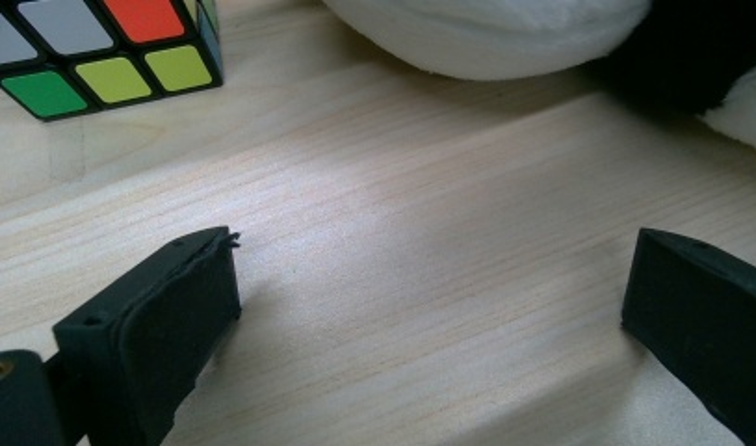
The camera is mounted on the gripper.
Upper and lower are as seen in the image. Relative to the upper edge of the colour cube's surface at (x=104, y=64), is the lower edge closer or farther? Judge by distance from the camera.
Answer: Farther
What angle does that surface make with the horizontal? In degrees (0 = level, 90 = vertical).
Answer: 89°
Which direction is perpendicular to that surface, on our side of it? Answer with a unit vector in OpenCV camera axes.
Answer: [0.23, 0.87, -0.43]
